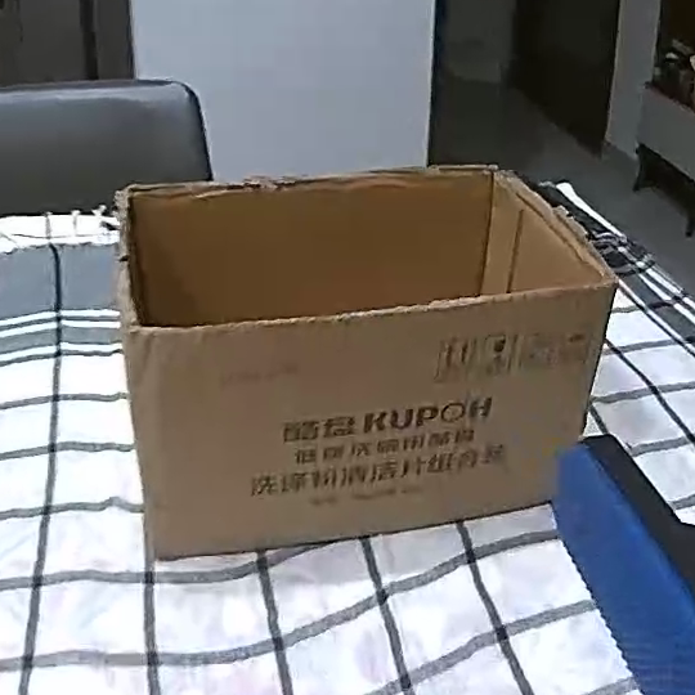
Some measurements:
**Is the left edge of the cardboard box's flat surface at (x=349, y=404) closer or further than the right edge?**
Closer

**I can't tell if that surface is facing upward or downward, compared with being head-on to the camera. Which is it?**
Down

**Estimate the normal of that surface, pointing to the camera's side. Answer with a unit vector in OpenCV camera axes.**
(0.23, 0.59, -0.77)

